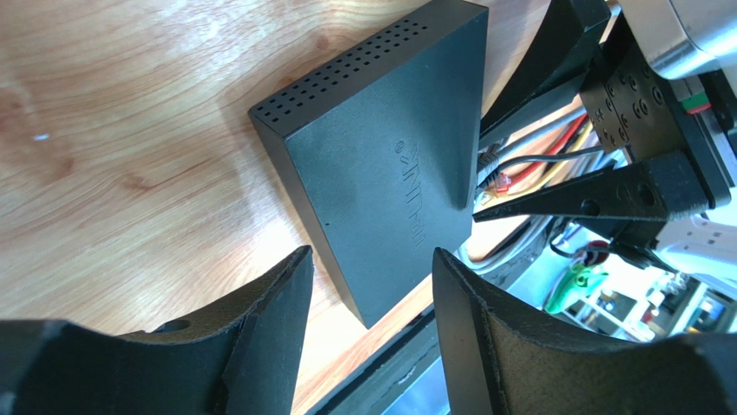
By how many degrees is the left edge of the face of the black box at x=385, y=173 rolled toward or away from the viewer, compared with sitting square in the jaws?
41° toward the viewer
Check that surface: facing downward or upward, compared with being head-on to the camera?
Downward
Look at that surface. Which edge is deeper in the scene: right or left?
The right edge
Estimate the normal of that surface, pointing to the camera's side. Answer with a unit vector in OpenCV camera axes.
x=0.64, y=0.52, z=-0.56
